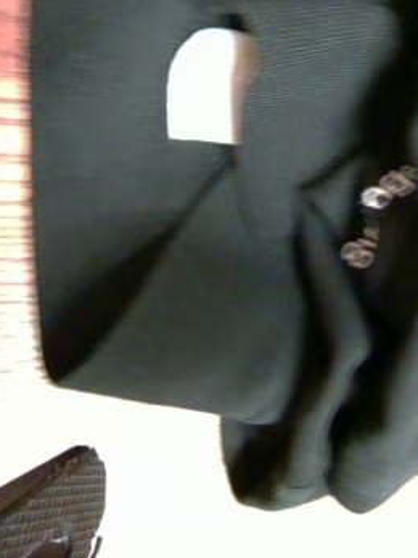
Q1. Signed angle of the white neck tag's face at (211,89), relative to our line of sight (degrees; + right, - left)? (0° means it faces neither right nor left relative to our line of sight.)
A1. 9

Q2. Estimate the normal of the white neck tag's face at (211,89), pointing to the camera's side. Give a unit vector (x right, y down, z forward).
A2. (0.15, 0.41, -0.90)

